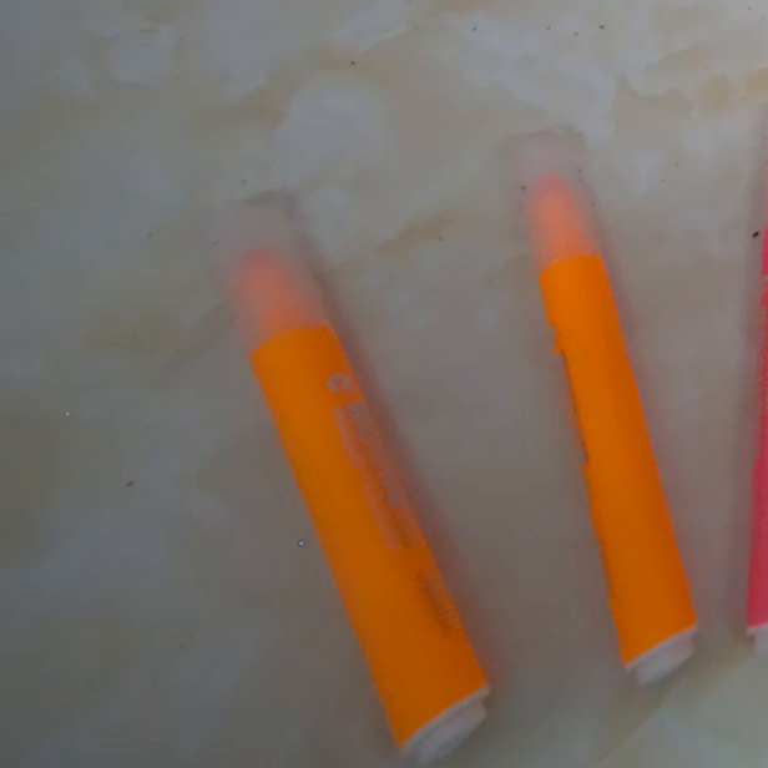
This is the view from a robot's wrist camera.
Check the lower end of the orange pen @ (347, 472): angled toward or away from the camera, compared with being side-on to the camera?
toward

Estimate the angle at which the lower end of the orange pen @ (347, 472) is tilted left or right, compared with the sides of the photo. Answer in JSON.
{"direction": "right", "degrees": 23}

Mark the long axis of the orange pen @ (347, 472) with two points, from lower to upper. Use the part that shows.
(459, 742) and (237, 206)

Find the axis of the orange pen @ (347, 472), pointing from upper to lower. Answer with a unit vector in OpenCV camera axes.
[0.38, 0.83, -0.41]

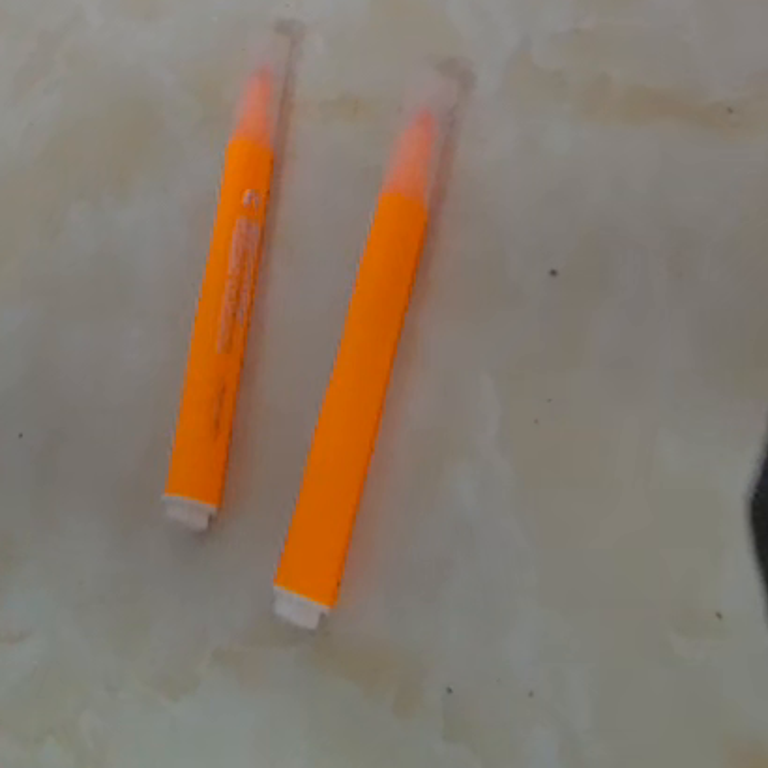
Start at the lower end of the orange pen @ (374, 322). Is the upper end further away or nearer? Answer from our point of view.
further away

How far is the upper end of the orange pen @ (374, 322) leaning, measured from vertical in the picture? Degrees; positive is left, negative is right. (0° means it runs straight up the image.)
-15

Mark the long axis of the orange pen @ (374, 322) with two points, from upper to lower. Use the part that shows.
(443, 59) and (294, 624)

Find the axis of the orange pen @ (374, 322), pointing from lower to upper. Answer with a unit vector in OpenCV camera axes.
[0.29, -0.94, 0.17]

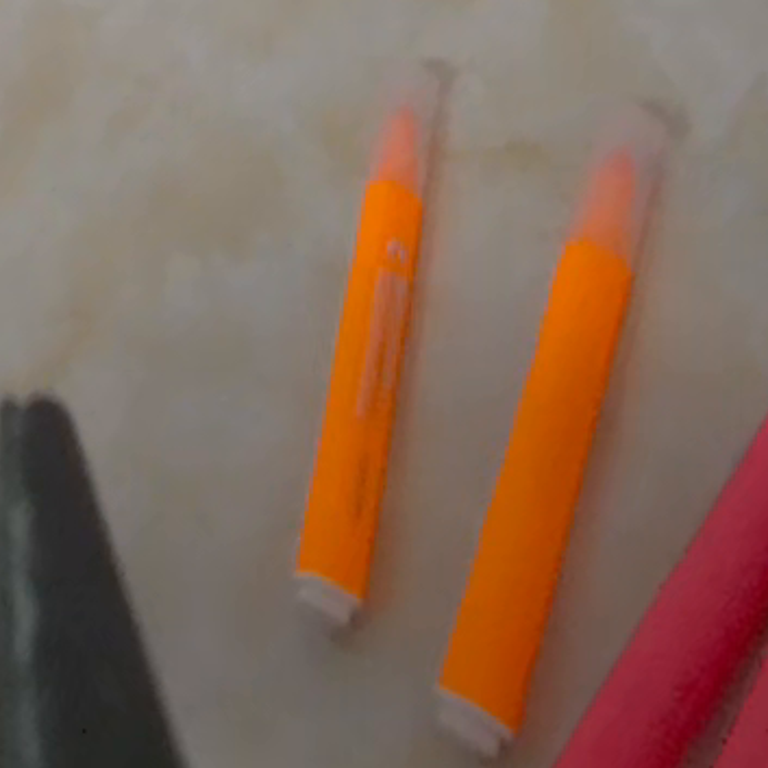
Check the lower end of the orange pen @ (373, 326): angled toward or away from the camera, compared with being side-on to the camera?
toward

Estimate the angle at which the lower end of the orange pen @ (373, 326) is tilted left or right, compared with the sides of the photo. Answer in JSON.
{"direction": "left", "degrees": 9}

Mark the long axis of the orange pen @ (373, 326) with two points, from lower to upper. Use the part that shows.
(324, 622) and (416, 59)

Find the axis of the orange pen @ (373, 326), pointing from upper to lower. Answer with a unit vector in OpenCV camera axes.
[-0.21, 0.88, -0.42]

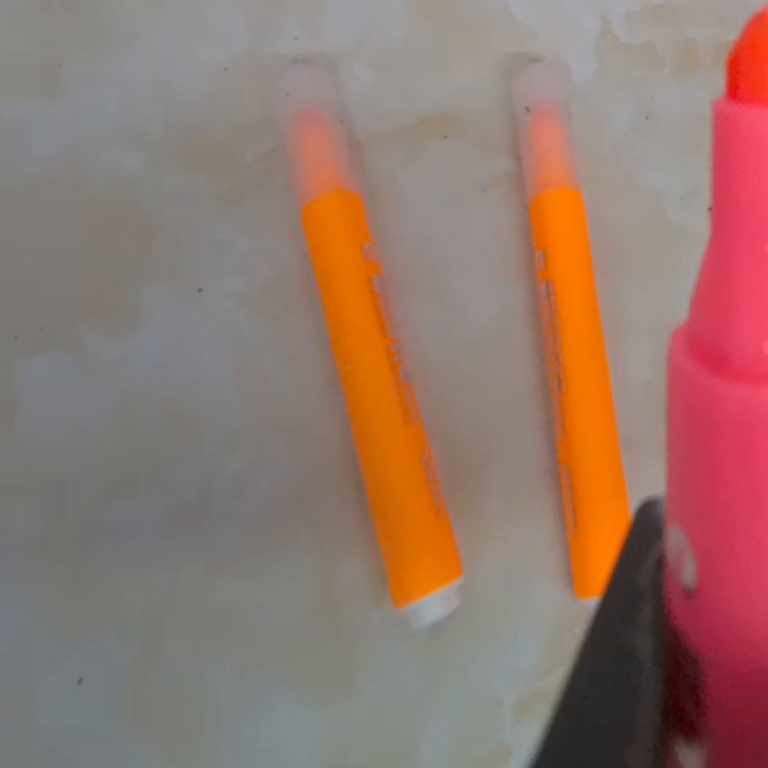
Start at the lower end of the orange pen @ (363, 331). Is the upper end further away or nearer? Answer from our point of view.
further away

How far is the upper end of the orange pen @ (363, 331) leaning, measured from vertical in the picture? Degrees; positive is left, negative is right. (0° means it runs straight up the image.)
13

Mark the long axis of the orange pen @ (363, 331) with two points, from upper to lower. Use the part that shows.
(299, 62) and (432, 623)

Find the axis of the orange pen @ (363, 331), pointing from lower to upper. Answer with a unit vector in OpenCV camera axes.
[-0.29, -0.94, 0.17]

